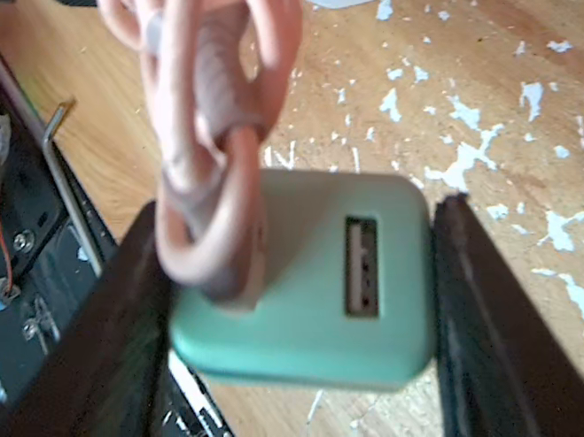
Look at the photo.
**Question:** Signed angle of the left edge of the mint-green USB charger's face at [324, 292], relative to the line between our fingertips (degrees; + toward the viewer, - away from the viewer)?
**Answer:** -1

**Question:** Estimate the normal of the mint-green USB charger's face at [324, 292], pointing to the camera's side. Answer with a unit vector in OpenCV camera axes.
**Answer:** [-0.02, -0.10, -0.99]

